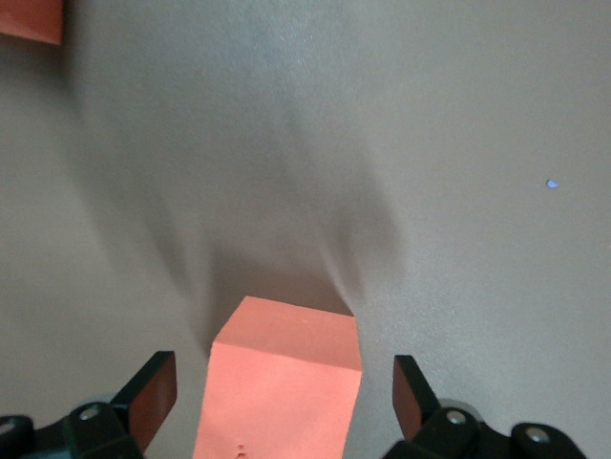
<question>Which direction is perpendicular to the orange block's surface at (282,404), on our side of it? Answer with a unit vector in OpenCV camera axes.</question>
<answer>(-0.06, 0.13, -0.99)</answer>
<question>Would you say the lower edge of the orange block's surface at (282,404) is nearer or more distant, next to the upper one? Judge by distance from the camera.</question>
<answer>more distant</answer>
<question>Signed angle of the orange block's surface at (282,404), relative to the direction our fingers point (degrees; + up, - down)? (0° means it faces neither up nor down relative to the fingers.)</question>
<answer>-3</answer>
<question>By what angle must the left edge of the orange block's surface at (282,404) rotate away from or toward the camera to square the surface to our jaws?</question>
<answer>turn it toward the camera by 3°</answer>
